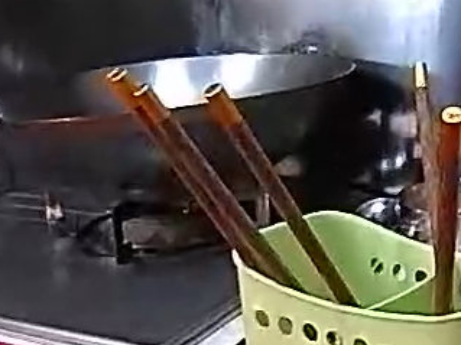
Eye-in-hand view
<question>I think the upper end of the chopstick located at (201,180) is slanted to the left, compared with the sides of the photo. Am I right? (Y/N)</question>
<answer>Y</answer>
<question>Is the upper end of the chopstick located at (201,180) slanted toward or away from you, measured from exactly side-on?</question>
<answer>toward me</answer>
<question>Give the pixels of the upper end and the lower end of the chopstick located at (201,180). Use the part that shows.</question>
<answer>(116,63) and (289,296)</answer>
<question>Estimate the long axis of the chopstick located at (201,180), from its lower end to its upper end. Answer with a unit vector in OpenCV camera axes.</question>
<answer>[-0.52, -0.71, -0.49]</answer>
